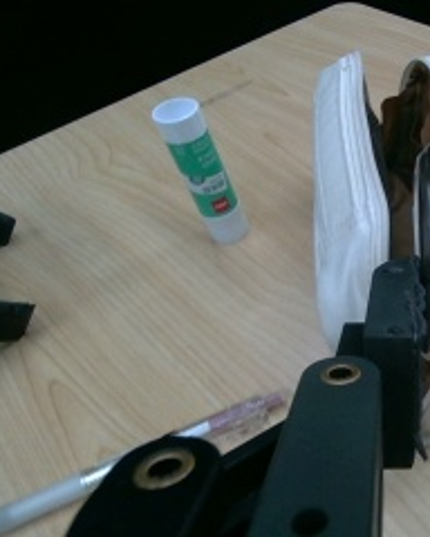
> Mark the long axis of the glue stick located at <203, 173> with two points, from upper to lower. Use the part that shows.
<169, 99> and <235, 241>
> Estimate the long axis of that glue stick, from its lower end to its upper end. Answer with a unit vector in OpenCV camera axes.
x=-0.33, y=-0.67, z=-0.67
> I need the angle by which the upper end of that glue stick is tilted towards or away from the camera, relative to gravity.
Away by 1°.
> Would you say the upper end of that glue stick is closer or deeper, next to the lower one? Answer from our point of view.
Closer.
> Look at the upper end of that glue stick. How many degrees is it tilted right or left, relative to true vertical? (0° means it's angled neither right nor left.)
0°.
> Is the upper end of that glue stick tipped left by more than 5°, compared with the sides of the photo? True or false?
True.
